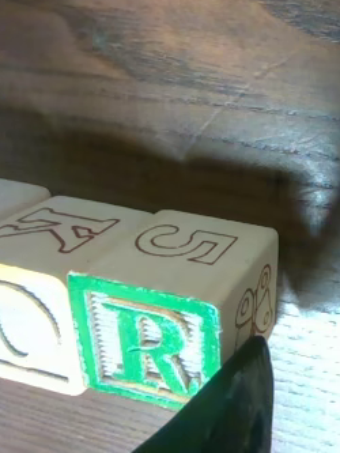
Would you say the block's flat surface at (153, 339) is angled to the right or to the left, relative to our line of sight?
to the left
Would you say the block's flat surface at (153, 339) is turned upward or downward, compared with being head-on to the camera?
downward
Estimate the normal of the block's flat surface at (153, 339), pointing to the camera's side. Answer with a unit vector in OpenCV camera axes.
x=-0.52, y=0.37, z=-0.77
